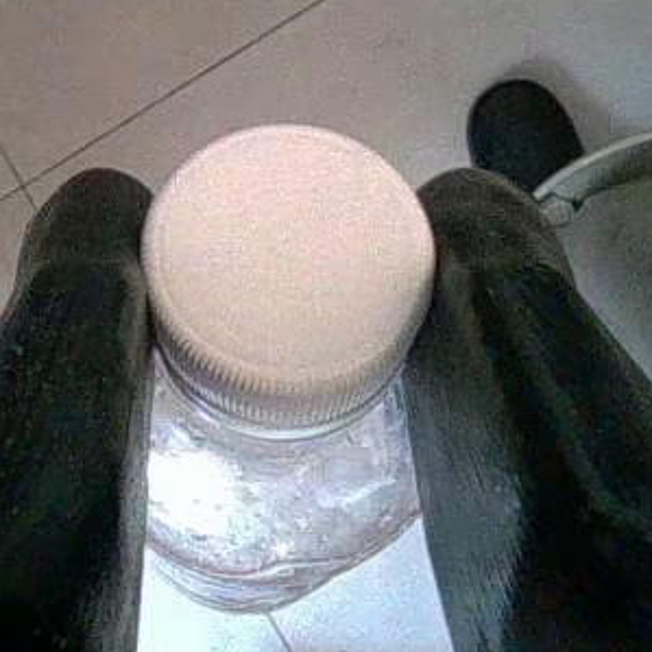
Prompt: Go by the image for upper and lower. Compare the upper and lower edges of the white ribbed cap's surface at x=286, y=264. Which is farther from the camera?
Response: upper

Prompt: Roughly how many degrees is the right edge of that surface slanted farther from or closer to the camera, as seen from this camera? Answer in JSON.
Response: {"direction": "farther", "degrees": 5}

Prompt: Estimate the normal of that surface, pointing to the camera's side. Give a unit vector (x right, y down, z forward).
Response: (0.12, -0.35, -0.93)

